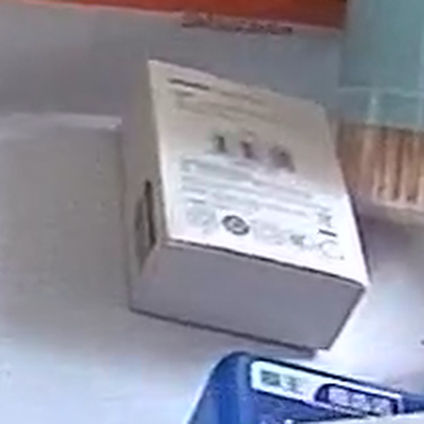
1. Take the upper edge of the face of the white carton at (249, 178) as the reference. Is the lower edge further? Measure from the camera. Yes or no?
No.
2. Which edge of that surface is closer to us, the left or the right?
The left edge.
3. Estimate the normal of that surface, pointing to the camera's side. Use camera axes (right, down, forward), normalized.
(0.36, -0.72, -0.60)
